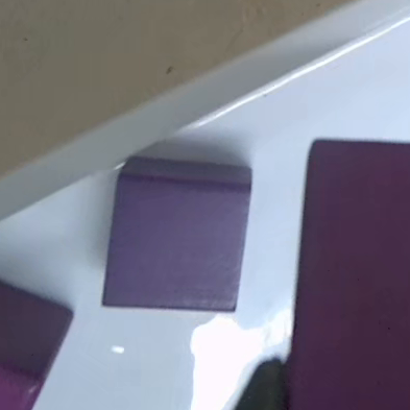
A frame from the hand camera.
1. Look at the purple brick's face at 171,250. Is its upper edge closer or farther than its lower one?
closer
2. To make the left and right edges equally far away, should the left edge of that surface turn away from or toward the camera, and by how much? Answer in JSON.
{"turn": "toward", "degrees": 5}
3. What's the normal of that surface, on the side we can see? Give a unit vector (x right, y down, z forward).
(-0.04, 0.36, -0.93)
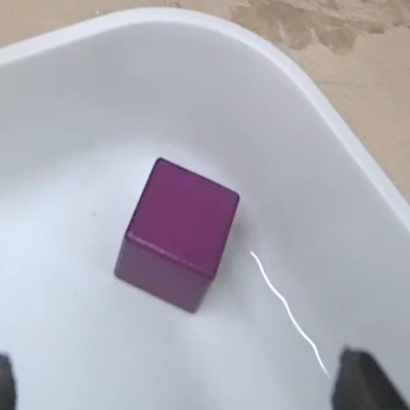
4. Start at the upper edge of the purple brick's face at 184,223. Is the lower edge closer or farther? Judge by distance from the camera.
closer
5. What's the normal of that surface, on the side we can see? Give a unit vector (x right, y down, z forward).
(0.20, -0.43, -0.88)
